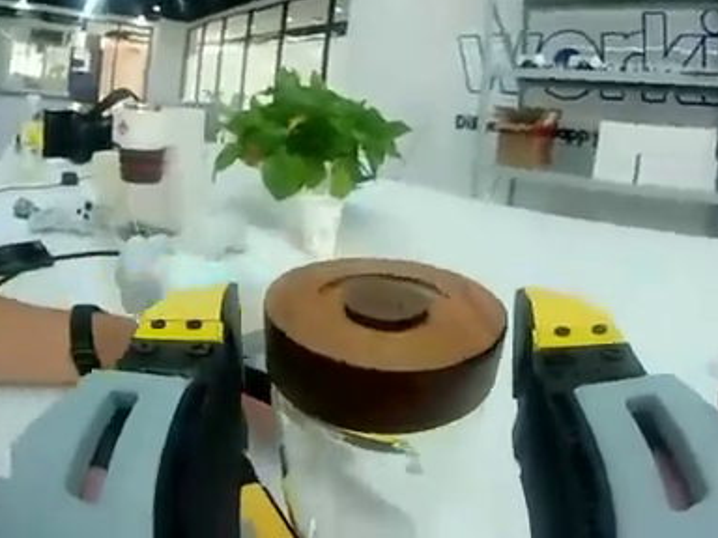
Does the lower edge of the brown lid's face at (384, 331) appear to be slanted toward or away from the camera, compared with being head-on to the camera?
toward the camera
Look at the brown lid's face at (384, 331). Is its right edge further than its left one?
yes
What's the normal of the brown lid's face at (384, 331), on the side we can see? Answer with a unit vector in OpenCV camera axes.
[0.12, -0.84, -0.53]
